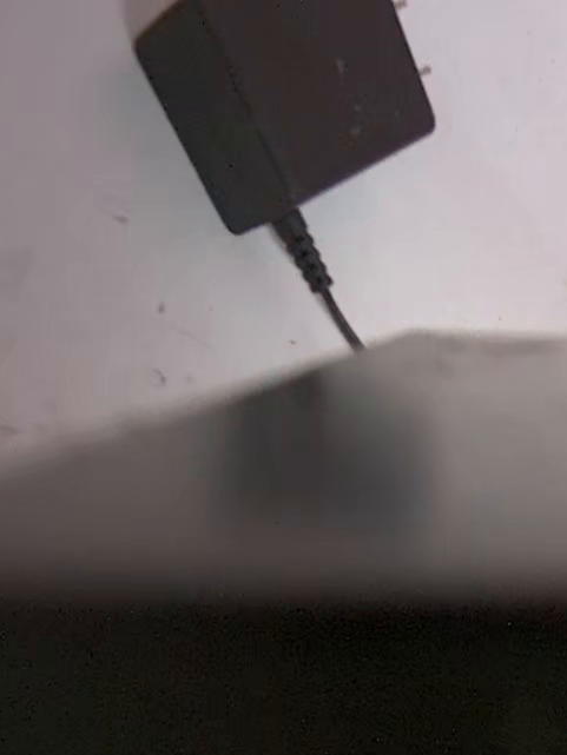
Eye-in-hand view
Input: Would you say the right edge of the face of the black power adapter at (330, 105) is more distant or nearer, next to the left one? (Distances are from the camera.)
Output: more distant
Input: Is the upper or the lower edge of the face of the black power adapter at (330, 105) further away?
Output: upper
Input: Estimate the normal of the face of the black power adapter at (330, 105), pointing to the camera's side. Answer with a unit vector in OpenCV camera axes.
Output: [0.54, -0.15, -0.83]
